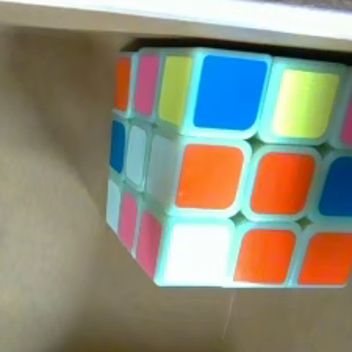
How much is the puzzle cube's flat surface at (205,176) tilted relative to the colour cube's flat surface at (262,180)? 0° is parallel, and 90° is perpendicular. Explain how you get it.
Normal (right, down, forward): (0.34, 0.24, -0.91)
Other normal: (0.33, 0.25, -0.91)
Result: 1 degree

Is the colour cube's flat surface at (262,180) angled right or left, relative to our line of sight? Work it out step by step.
Normal (right, down, forward): (0.33, 0.25, -0.91)
Result: Right

